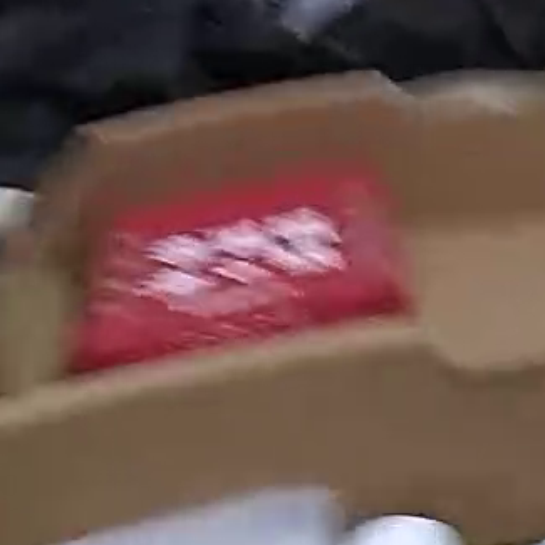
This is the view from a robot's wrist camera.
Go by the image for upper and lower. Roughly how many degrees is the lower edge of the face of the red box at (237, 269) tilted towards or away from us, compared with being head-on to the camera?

64° towards

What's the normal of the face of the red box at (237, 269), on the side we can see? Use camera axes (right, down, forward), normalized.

x=-0.14, y=-0.88, z=-0.45

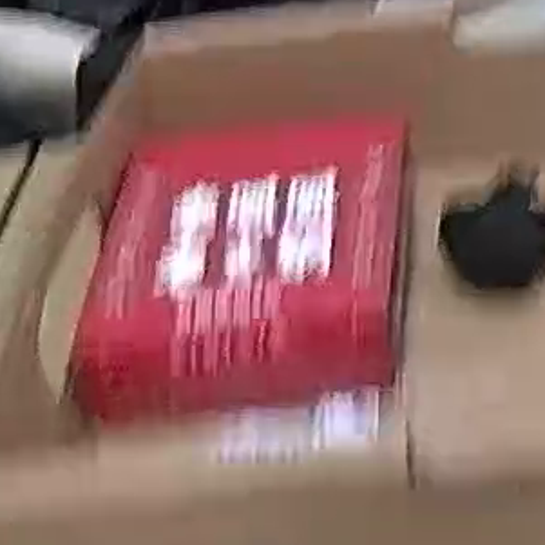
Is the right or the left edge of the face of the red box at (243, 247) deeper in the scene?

left

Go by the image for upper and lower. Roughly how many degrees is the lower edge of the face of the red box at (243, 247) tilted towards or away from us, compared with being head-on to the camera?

52° towards

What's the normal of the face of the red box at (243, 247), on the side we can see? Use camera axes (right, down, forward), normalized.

x=-0.16, y=-0.76, z=-0.63

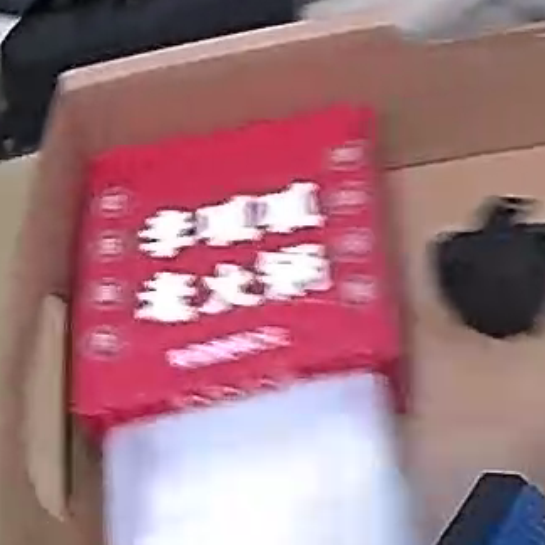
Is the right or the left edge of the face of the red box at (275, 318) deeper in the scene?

left

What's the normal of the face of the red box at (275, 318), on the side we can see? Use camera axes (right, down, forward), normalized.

x=-0.23, y=-0.62, z=-0.75

